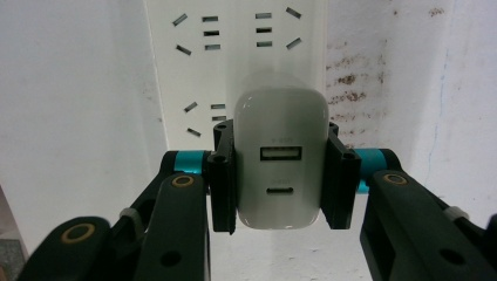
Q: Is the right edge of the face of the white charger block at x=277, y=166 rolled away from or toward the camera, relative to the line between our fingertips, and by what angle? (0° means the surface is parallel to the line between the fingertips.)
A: away by 2°
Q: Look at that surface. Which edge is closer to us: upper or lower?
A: upper
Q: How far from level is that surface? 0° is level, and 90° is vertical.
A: 2°
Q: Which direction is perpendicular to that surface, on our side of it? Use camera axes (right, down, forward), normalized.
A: (0.03, 0.29, -0.96)
